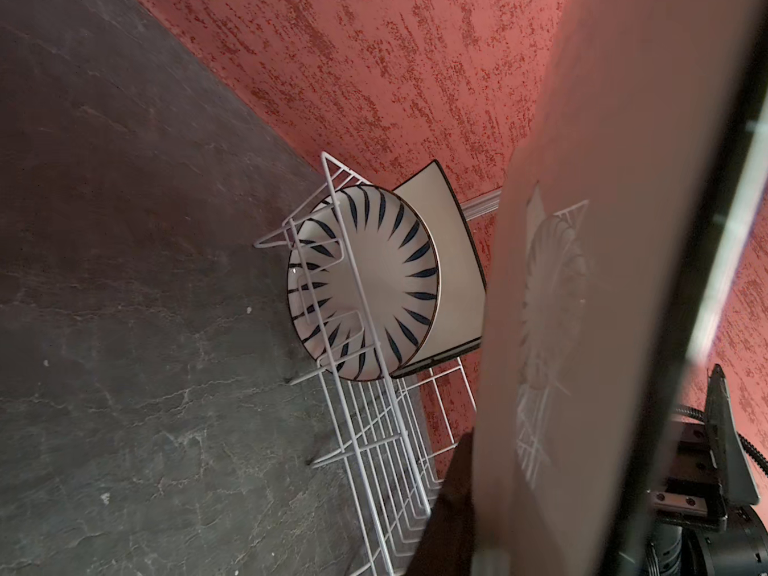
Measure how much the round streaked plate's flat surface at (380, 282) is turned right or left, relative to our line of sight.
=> left by 38 deg
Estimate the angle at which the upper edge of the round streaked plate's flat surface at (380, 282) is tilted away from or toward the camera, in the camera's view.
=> toward by 3 deg
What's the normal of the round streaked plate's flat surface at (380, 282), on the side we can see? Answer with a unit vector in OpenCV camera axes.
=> [-0.61, 0.06, -0.79]
